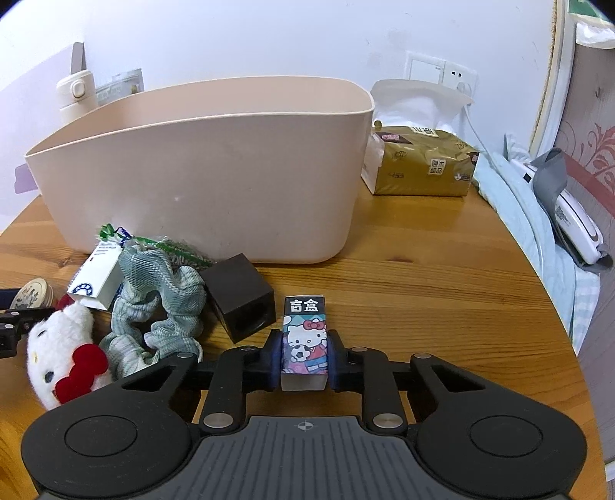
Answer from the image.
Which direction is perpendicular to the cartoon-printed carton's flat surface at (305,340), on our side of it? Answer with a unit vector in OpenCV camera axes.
x=-0.02, y=-0.75, z=-0.66
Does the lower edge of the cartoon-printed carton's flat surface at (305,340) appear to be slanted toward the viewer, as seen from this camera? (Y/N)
Y
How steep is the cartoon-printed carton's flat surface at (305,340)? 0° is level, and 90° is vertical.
3°
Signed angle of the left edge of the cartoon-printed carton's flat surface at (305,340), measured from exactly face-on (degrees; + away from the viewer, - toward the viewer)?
2
